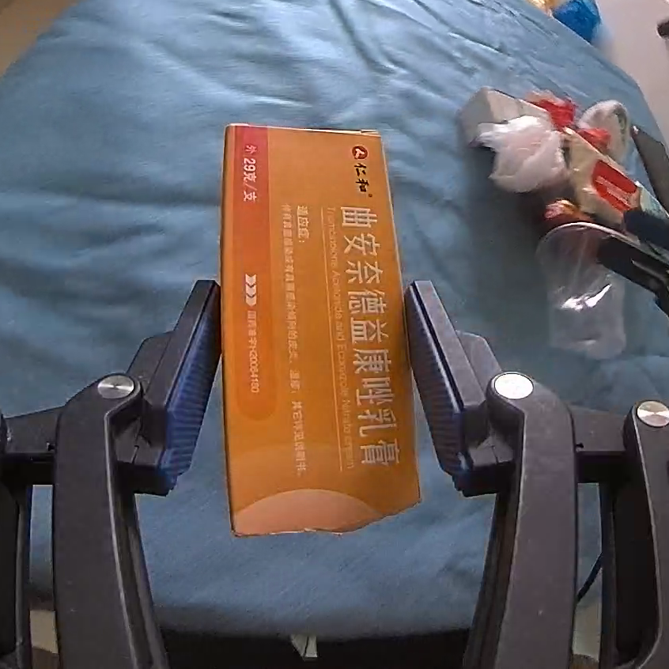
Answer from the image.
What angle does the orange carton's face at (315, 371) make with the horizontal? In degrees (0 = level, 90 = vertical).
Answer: 11°
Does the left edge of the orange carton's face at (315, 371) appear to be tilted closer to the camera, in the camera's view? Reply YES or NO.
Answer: YES
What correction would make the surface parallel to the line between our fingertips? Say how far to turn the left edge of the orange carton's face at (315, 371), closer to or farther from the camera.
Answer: Turn it 14° farther from the camera
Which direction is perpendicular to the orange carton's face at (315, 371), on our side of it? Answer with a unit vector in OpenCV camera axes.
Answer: x=0.29, y=-0.21, z=-0.94
